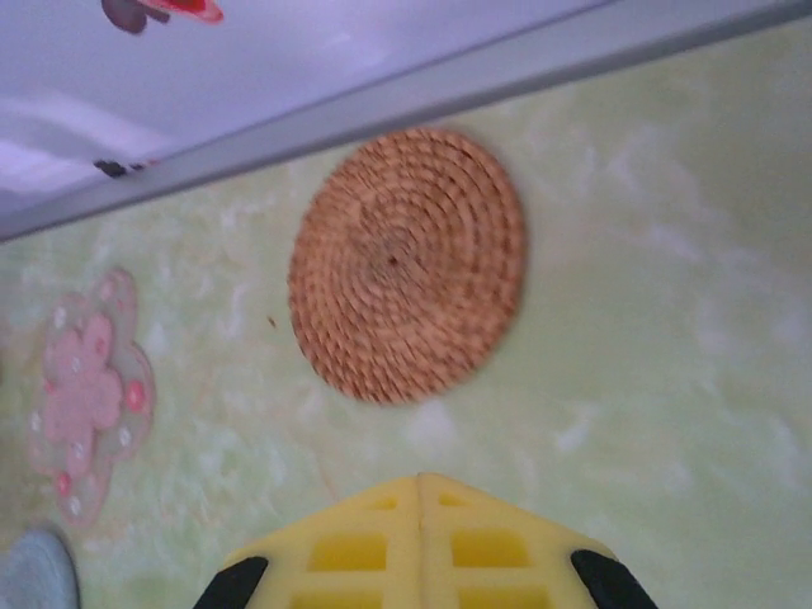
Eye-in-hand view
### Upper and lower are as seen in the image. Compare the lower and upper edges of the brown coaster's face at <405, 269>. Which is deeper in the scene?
Upper.

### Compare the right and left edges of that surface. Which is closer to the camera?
Right.

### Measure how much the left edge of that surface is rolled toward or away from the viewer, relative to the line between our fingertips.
Away by 32 degrees.

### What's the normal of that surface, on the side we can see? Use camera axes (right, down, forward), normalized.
[-0.55, -0.14, -0.82]

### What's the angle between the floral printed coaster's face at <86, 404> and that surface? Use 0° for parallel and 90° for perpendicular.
0 degrees.

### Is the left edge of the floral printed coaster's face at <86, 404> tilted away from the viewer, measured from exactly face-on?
Yes.

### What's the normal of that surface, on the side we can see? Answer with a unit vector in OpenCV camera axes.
[-0.55, -0.15, -0.82]

